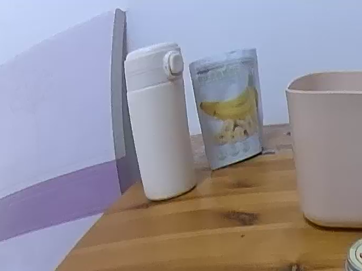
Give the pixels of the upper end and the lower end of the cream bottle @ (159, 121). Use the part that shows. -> (152, 45) and (172, 198)
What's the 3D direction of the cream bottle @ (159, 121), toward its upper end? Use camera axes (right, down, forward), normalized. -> [-0.18, -0.96, -0.22]
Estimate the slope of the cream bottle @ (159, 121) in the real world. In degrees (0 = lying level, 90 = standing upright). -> 88 deg
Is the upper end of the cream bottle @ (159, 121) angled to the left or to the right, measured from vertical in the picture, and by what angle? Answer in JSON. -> {"direction": "left", "degrees": 8}
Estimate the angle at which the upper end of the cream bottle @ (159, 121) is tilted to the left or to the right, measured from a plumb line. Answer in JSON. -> {"direction": "right", "degrees": 1}
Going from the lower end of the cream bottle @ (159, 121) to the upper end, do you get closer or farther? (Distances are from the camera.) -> Closer
